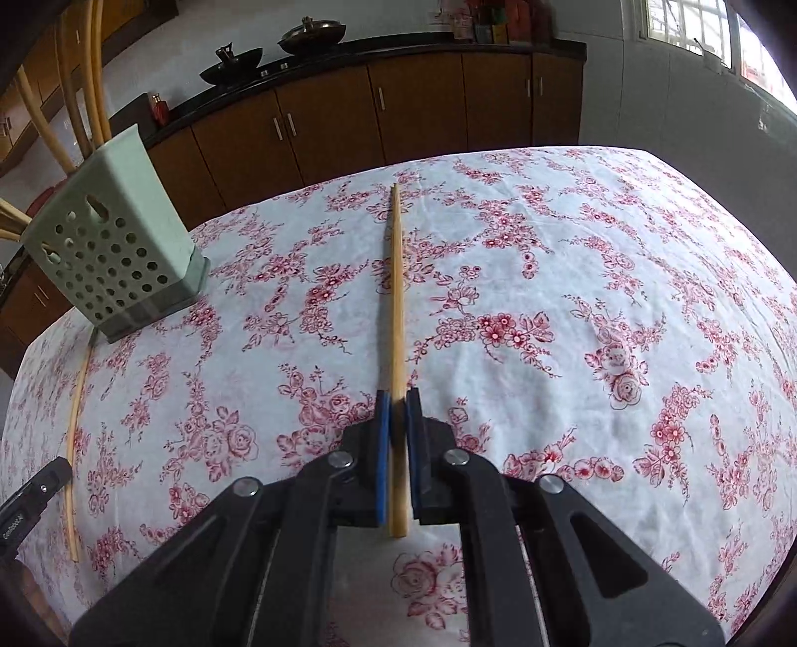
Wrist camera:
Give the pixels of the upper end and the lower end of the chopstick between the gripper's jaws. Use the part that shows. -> (396, 184) and (399, 537)
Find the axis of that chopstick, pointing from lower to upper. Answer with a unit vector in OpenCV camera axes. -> (-0.01, -0.77, 0.64)
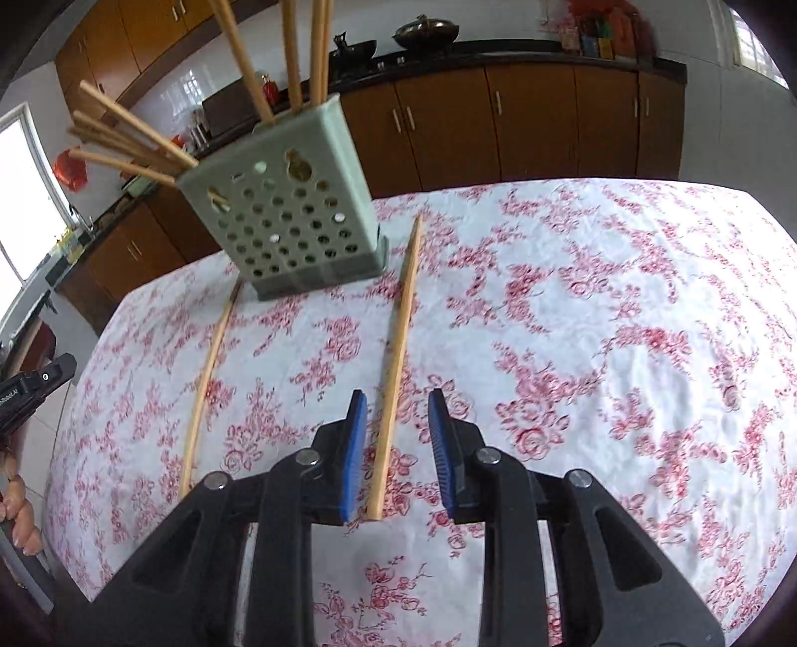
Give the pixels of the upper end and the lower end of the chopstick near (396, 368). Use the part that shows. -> (419, 216) and (372, 519)
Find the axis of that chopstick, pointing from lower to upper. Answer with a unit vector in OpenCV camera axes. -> (0.13, -0.77, 0.62)
